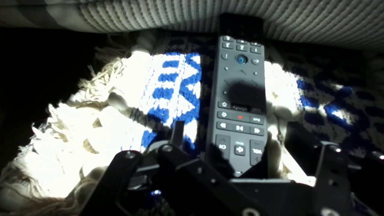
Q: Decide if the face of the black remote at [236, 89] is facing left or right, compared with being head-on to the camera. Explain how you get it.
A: Normal (right, down, forward): [0.08, -0.44, -0.89]
Result: Right.
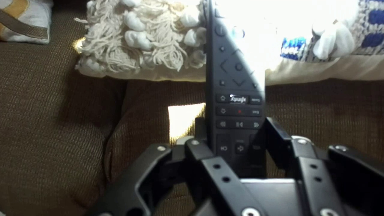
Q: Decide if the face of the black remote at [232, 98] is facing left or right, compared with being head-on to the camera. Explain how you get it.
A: Normal (right, down, forward): [0.16, -0.09, -0.98]
Result: Right.
